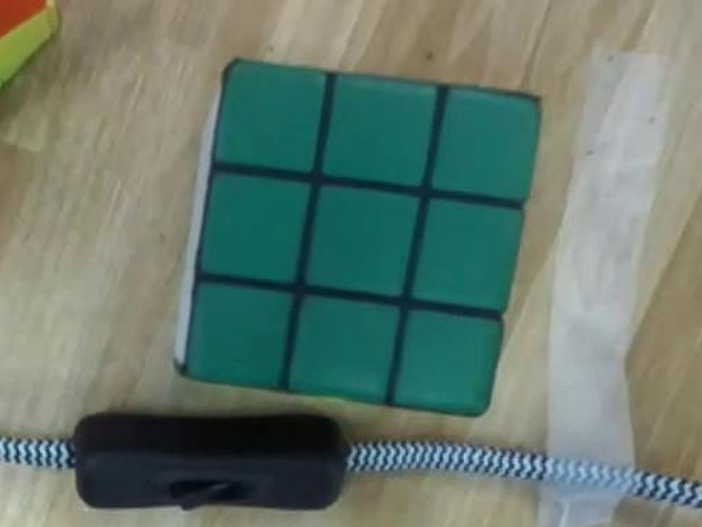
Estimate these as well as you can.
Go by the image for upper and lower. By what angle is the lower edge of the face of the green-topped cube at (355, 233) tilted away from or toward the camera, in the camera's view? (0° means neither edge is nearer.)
6° toward
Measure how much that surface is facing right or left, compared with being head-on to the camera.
13° right
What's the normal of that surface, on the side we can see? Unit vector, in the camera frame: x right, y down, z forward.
(0.23, -0.07, -0.97)
